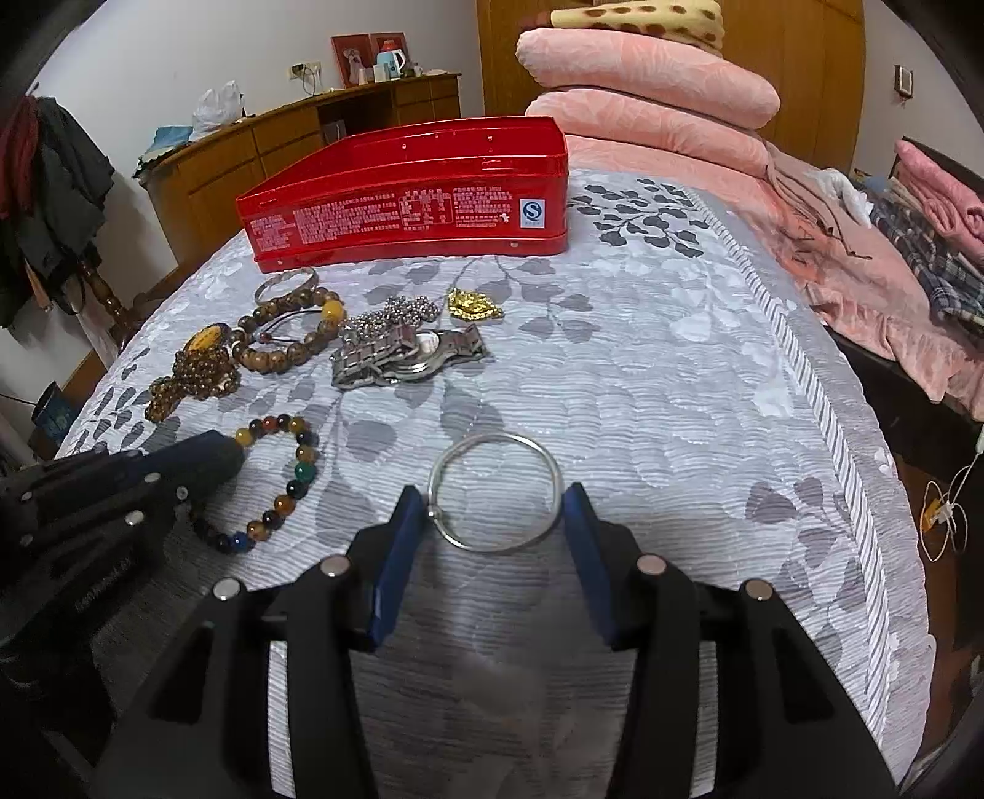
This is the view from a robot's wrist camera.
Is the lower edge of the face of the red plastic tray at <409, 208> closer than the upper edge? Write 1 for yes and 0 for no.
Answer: 0
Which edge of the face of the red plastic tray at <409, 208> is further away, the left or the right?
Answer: left
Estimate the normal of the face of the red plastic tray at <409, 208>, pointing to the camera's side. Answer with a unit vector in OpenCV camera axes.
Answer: (-0.10, 0.75, -0.65)
